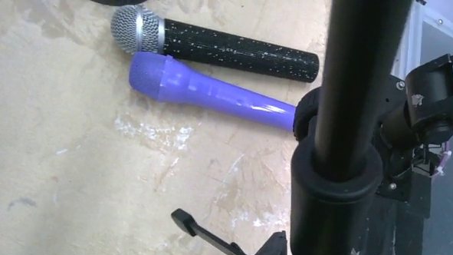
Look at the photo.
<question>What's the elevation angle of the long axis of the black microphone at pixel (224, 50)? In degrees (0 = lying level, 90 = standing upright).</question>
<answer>5°</answer>
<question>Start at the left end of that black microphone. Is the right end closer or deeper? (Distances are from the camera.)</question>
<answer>deeper</answer>
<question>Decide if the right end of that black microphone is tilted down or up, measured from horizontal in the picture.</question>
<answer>down</answer>
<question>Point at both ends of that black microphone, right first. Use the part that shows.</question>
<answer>(318, 70) and (111, 26)</answer>
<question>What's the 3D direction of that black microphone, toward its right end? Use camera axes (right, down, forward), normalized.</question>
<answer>[0.97, 0.07, 0.24]</answer>
